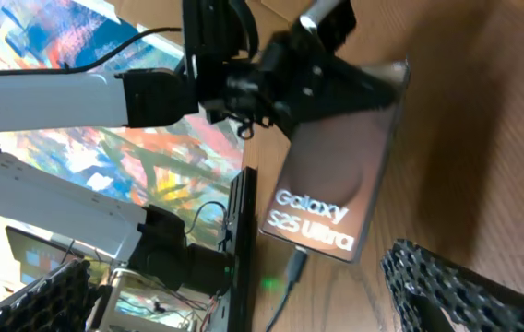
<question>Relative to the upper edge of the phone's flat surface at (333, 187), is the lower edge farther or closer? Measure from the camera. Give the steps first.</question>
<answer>Normal (right, down, forward): (-0.52, -0.37, -0.77)
Result: Closer.</answer>
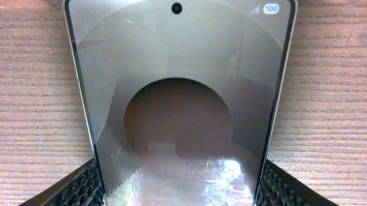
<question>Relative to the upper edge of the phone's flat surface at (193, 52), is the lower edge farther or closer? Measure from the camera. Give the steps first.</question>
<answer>Normal (right, down, forward): (0.01, 0.46, -0.89)
Result: Farther.</answer>
